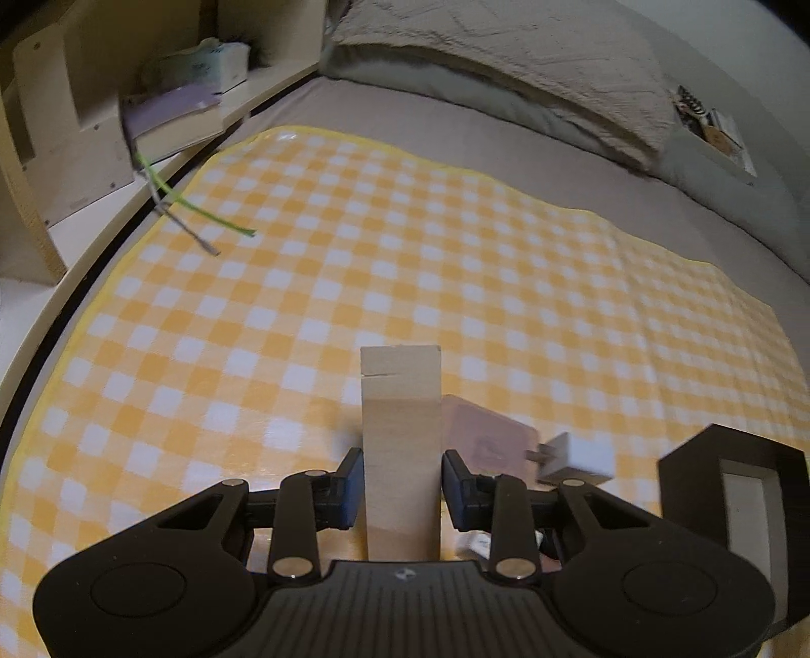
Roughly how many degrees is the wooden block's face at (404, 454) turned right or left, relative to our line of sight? Right by 1°.
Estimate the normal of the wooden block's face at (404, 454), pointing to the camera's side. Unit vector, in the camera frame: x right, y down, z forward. (0.01, -0.10, -0.99)
